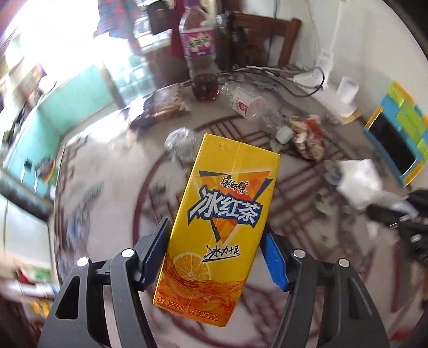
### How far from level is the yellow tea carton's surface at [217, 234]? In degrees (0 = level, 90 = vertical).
16 deg

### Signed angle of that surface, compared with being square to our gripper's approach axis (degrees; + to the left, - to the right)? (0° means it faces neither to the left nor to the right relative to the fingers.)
3

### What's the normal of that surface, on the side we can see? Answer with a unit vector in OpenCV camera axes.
(-0.04, -0.26, -0.96)

